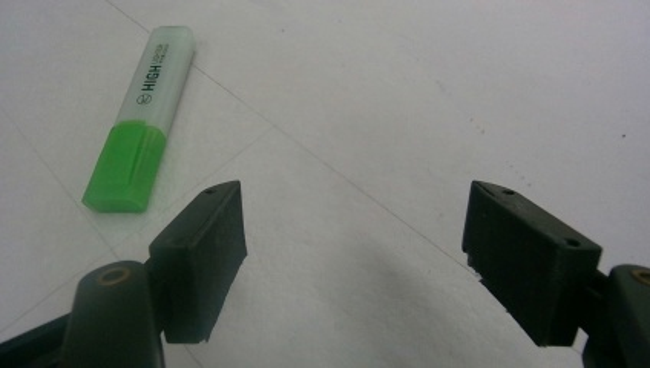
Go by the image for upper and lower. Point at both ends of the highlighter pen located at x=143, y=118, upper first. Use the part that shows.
x=178, y=23 and x=109, y=214
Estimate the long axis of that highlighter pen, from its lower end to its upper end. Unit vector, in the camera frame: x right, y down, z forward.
(-0.01, -0.85, 0.52)
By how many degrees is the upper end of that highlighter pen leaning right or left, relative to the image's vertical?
Right by 20°
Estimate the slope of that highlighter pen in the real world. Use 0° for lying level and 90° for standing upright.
0°
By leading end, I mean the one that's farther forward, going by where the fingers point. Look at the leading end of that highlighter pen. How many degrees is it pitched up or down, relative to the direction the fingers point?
Up by 40°
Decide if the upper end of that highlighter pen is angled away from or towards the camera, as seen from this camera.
Away from the camera
